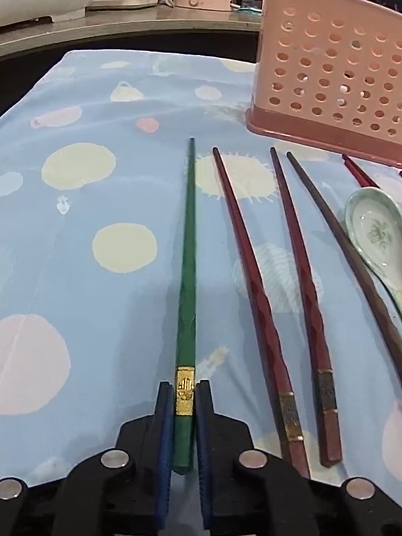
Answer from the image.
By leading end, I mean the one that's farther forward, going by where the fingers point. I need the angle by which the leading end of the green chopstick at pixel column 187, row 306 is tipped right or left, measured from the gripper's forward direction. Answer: 2° right.
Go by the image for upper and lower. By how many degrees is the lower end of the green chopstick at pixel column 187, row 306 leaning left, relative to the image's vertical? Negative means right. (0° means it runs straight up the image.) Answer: 2
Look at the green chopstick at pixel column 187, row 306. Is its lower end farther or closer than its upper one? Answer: Closer.
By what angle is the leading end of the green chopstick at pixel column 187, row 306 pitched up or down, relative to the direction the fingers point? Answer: 34° up.
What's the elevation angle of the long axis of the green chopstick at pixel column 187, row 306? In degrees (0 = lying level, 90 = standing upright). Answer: 2°.
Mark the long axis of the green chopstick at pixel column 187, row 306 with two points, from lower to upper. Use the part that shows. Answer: column 182, row 473 and column 192, row 138
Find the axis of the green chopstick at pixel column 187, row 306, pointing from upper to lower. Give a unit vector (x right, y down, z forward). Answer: (0.00, 0.69, -0.72)
